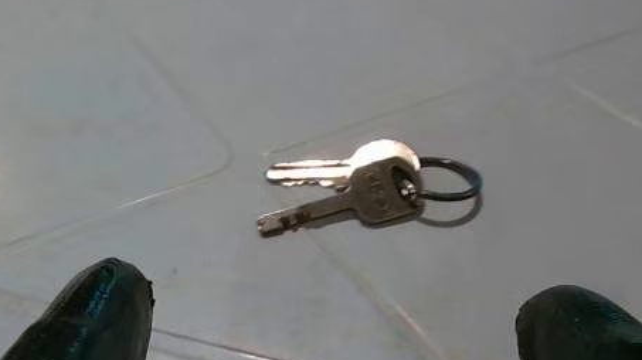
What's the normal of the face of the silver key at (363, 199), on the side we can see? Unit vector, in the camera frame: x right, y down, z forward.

(-0.01, -0.54, -0.84)

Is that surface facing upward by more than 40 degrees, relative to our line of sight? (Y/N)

N

